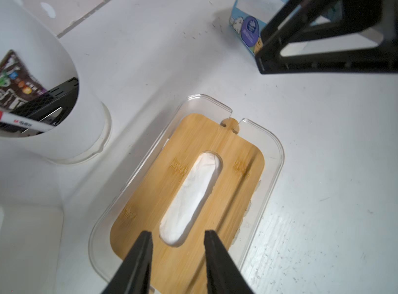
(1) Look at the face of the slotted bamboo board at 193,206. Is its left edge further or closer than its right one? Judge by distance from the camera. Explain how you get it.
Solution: Normal (right, down, forward): (0.19, -0.26, -0.95)
Result: Closer
